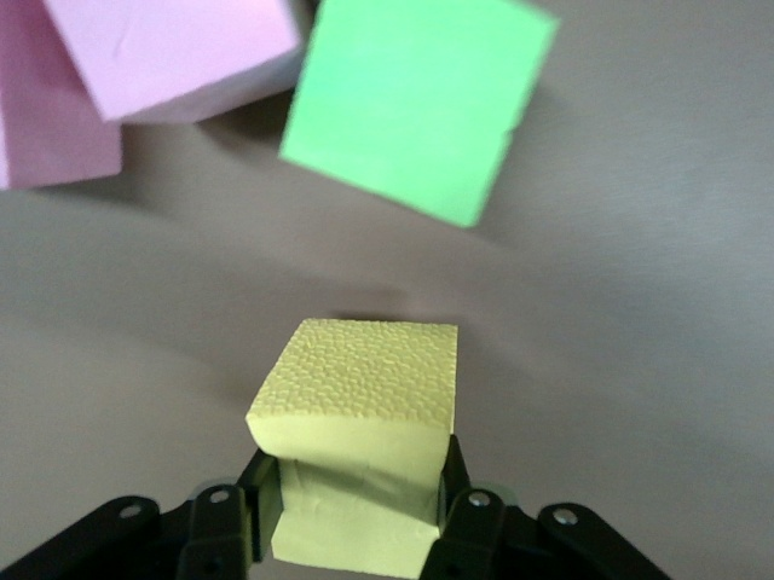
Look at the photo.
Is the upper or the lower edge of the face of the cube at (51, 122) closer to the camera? Upper
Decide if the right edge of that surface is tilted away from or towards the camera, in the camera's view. Away
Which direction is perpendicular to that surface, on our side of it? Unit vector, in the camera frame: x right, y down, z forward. x=0.98, y=0.19, z=0.02
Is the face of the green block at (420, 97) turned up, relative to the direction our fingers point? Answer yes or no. No
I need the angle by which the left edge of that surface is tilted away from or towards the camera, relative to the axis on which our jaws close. 3 degrees away
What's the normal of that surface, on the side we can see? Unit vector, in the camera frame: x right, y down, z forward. x=-0.05, y=0.31, z=-0.95
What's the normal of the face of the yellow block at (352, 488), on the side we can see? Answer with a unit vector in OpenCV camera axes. x=-0.13, y=0.39, z=-0.91
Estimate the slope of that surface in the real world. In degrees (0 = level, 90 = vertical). 7 degrees
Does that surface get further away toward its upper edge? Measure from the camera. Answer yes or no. No
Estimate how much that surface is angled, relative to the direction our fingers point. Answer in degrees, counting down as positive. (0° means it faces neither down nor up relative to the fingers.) 18
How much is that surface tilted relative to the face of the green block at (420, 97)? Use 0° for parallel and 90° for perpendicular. 7 degrees
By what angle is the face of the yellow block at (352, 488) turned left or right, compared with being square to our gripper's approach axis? 8 degrees left
